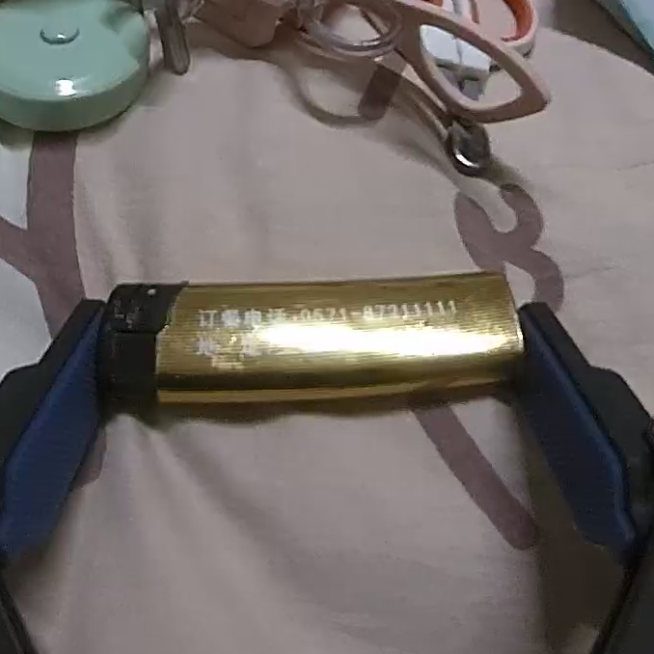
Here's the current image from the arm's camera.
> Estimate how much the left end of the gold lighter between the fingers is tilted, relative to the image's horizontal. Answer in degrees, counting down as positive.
3
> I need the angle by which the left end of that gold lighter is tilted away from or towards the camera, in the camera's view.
4° towards the camera.
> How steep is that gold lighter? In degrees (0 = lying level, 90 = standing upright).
6°.
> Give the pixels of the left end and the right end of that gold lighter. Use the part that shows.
[103, 348] and [520, 323]
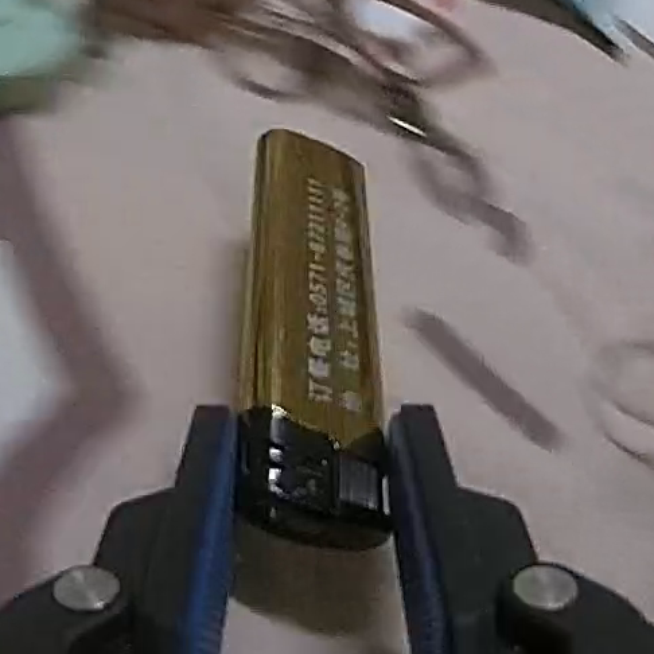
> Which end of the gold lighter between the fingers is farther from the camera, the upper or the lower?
The upper end.
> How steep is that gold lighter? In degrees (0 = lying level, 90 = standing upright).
1°.
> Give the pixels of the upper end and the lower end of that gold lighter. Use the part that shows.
[314, 129] and [309, 549]
